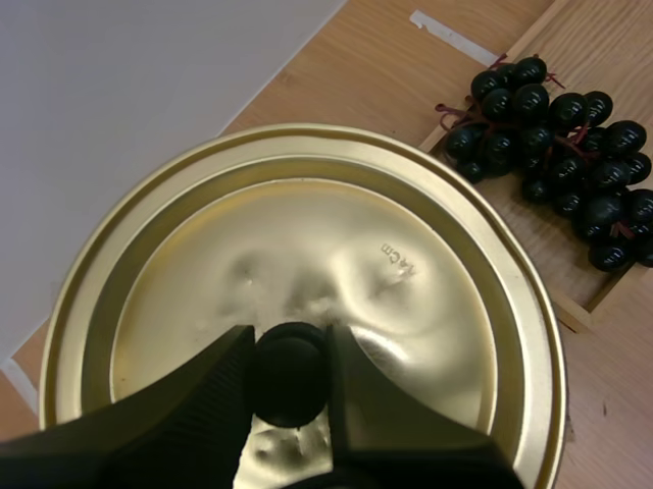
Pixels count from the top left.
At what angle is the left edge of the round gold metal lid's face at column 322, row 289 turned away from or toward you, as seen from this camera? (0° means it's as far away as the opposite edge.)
5 deg away
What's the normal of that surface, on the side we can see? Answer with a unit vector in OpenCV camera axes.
(-0.08, -0.10, -0.99)
